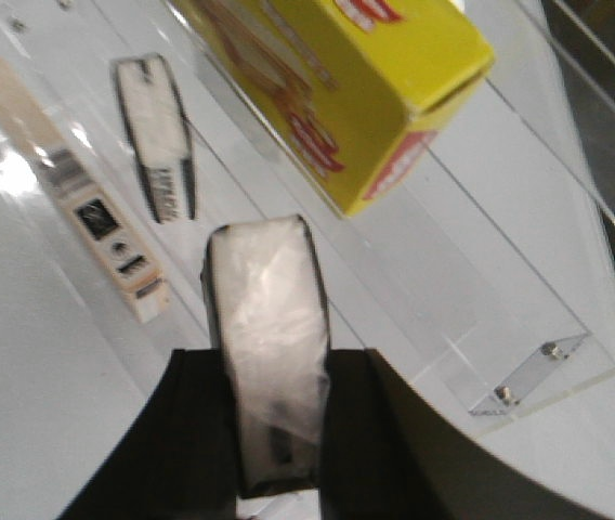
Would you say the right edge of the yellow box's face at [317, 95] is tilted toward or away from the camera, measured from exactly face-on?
Toward.
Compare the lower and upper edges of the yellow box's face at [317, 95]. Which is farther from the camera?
Lower.
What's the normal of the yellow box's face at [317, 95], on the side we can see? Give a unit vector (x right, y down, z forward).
(-0.74, 0.59, -0.33)
